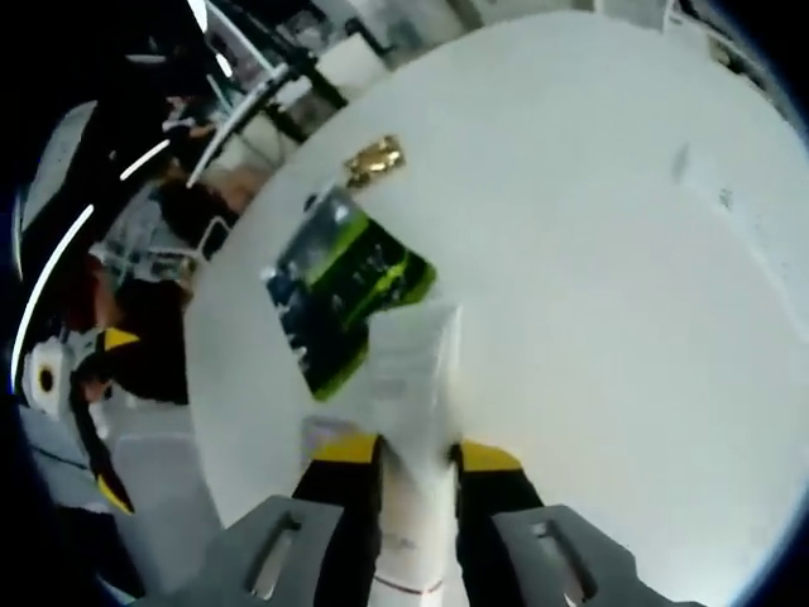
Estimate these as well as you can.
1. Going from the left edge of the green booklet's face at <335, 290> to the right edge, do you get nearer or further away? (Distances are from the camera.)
nearer
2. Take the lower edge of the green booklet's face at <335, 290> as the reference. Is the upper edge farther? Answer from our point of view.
yes
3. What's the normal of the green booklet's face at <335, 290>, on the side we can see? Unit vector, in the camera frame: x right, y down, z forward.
(-0.48, -0.31, -0.82)
